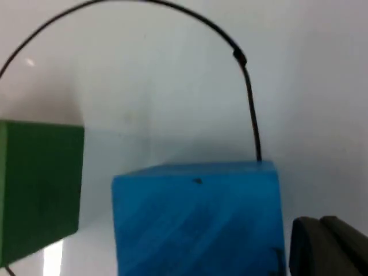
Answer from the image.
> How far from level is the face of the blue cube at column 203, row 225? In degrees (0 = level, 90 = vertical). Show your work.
Normal (right, down, forward): [-0.17, -0.06, -0.98]
Up: [-0.20, -0.04, -0.98]
Result: 2°
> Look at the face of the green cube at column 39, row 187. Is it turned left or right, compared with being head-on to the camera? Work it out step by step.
Normal (right, down, forward): [0.98, 0.05, -0.20]
Result: Right
